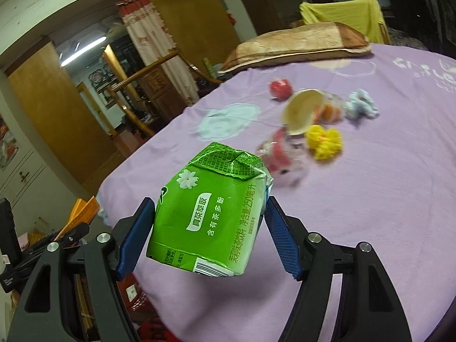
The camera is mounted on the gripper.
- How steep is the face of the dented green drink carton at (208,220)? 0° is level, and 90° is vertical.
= 33 degrees
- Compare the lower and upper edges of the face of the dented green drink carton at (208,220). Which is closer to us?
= the lower edge
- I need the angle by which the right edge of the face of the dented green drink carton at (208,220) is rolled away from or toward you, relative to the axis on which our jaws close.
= toward me by 2 degrees
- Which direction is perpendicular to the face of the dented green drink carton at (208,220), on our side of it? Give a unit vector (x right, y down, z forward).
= (0.05, -0.41, -0.91)
